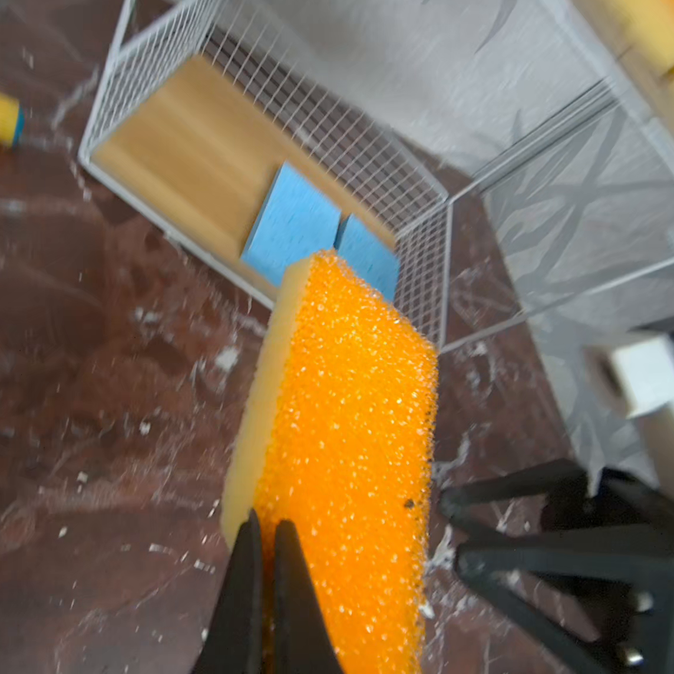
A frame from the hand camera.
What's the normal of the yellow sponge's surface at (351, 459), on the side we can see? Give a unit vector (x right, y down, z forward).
[0.73, -0.25, -0.63]
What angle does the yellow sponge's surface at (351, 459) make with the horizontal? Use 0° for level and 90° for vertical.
7°
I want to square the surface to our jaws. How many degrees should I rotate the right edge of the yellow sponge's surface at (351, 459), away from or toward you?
turn it toward me by 38°
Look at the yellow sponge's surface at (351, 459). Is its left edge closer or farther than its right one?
closer
